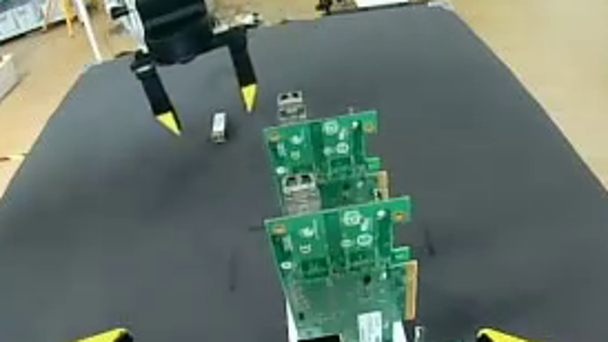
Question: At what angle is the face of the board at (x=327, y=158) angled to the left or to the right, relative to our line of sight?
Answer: 6 degrees to the right

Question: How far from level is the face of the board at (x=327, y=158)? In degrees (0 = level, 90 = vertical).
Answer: 90 degrees

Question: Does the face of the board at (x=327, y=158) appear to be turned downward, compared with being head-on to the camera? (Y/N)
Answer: Y

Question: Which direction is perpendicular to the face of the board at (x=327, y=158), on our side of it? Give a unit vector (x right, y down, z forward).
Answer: x=0.05, y=0.61, z=-0.79

